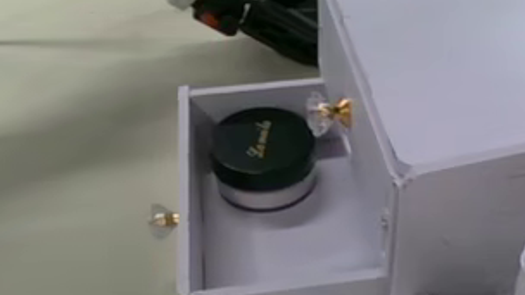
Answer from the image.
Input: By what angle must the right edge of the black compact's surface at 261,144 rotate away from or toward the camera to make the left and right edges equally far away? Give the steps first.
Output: Normal (right, down, forward): [-0.07, -0.73, -0.68]
Result: turn it 6° away from the camera
